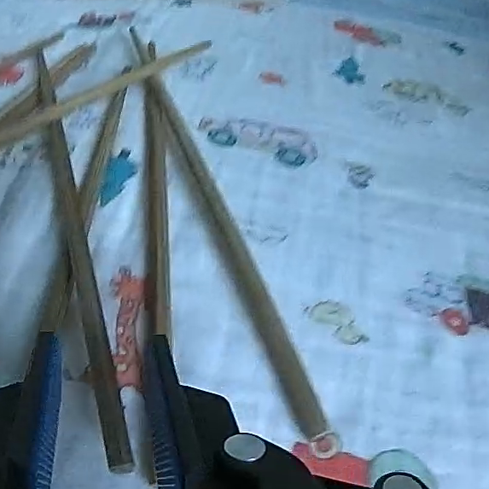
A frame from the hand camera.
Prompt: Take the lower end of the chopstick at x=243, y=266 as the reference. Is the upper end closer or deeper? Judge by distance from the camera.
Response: Deeper

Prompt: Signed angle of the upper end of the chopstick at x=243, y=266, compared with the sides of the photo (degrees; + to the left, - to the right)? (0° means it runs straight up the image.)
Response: 25

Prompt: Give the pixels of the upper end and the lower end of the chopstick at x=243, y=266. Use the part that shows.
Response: x=149, y=78 and x=324, y=458

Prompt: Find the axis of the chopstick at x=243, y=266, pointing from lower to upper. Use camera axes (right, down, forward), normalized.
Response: [-0.36, -0.73, 0.58]

